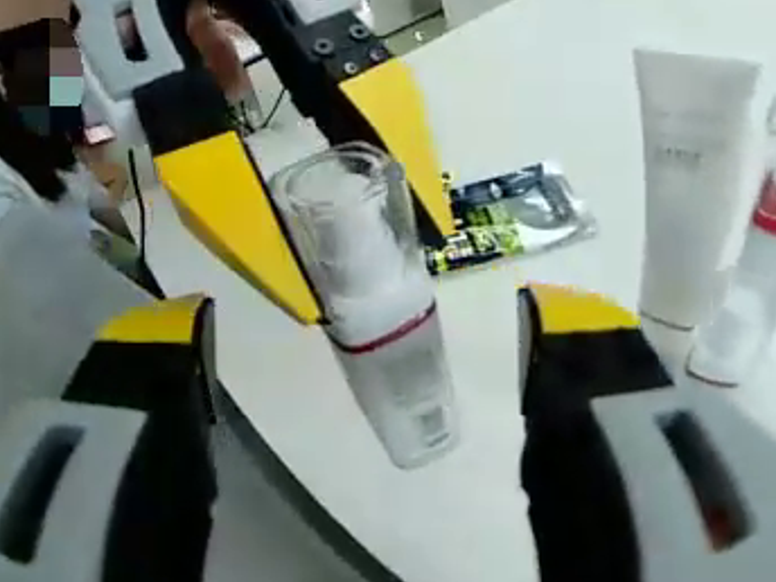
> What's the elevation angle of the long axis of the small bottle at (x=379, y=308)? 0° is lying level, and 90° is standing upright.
86 degrees.
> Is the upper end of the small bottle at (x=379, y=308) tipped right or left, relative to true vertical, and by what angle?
3 degrees right.
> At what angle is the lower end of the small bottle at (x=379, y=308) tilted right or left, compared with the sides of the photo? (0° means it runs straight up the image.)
17 degrees right.
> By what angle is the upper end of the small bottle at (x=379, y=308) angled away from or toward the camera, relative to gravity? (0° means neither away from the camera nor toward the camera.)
3 degrees away from the camera.
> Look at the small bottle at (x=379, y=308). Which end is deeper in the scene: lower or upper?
The lower end.
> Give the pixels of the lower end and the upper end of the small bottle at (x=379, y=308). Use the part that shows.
(x=429, y=463) and (x=332, y=149)
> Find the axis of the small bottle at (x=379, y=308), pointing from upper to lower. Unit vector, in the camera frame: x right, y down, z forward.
x=0.21, y=0.74, z=0.64
